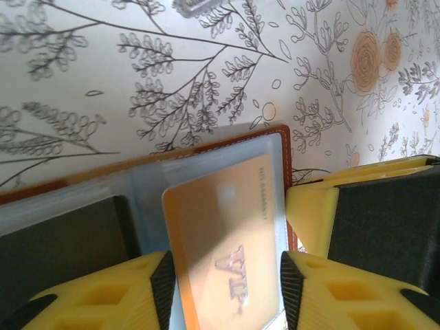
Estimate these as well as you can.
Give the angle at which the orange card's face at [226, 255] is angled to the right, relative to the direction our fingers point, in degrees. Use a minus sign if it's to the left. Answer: 42
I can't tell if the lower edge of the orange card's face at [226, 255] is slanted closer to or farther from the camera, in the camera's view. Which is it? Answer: farther
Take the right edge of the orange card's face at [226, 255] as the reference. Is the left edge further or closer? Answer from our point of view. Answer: closer
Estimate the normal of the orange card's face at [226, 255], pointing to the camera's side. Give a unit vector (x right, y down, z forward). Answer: x=0.64, y=0.11, z=-0.76
